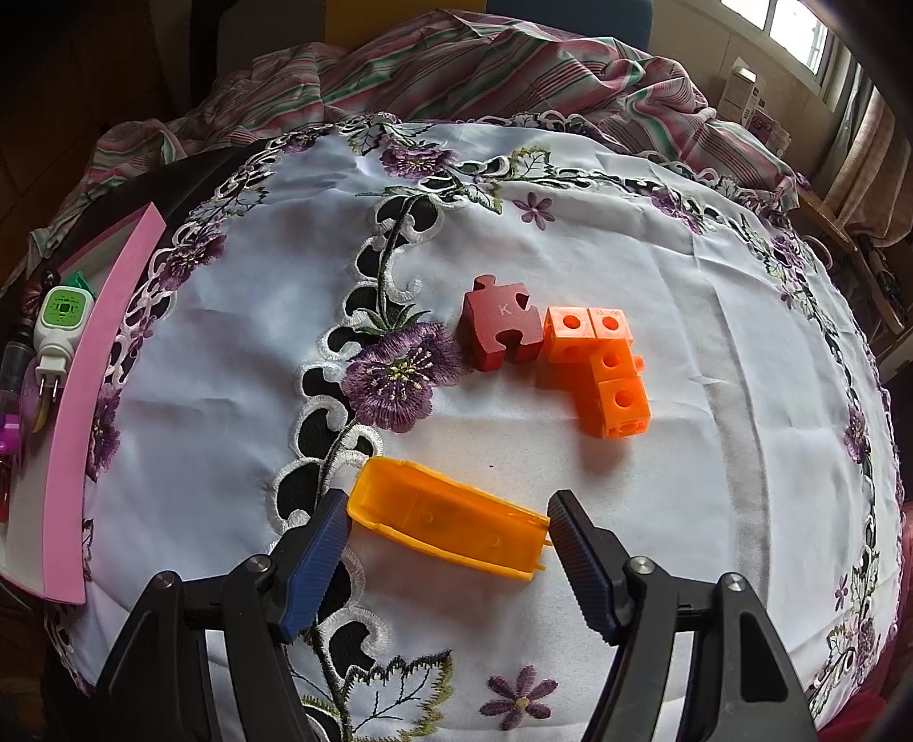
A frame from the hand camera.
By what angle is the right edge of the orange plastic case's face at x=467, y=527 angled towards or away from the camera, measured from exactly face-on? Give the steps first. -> Normal (right, down, forward): (0.07, -0.22, -0.97)
Result: 6 deg away
